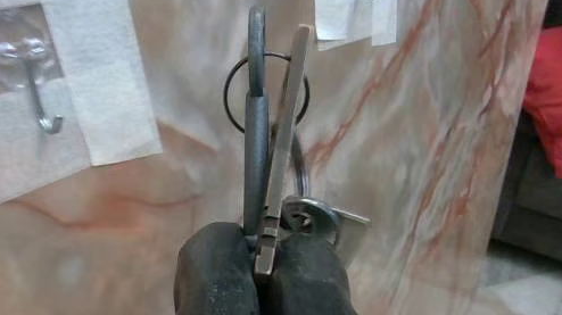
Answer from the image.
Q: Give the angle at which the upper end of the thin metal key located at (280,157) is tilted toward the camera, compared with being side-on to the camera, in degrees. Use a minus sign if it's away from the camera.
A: -24
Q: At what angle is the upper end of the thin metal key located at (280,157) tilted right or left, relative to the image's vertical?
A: 10 deg right
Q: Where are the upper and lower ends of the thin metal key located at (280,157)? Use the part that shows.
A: (303,25) and (259,279)
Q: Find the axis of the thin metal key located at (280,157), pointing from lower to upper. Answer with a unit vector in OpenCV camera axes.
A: (0.15, -0.91, 0.38)
